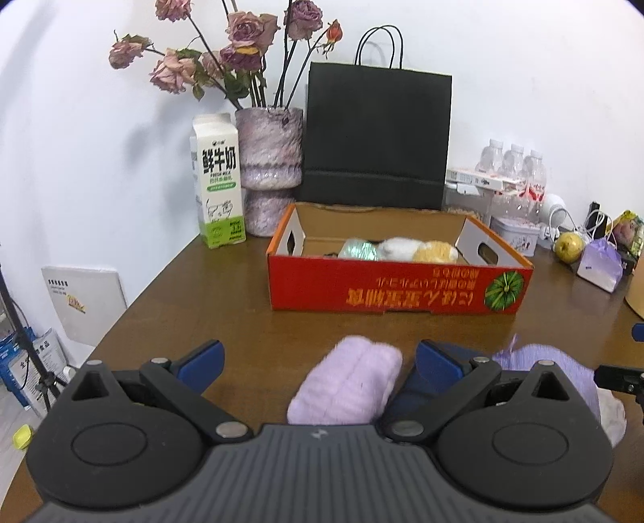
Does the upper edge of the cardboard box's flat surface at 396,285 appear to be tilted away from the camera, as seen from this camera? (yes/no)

No

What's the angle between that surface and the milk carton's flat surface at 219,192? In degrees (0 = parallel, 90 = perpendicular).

35°

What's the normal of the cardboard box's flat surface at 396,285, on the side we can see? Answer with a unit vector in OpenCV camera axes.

x=-0.03, y=0.47, z=-0.88

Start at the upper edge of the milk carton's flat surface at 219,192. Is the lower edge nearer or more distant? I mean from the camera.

More distant

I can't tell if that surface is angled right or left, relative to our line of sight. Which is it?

Right

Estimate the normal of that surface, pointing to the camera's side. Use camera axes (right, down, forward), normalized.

x=0.55, y=0.36, z=-0.75

